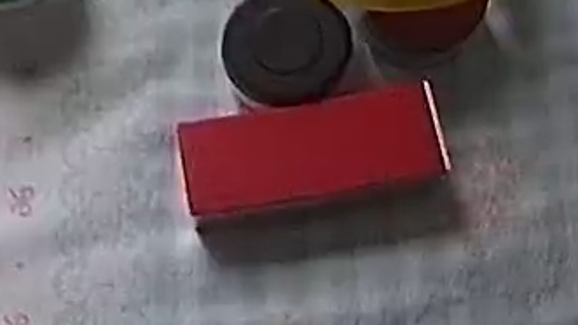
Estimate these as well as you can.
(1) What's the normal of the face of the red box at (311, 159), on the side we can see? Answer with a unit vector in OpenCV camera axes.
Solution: [0.04, -0.15, -0.99]
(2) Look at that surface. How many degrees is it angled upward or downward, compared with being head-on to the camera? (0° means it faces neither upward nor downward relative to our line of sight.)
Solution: up by 9 degrees
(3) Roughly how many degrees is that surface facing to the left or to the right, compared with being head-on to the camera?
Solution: right by 3 degrees
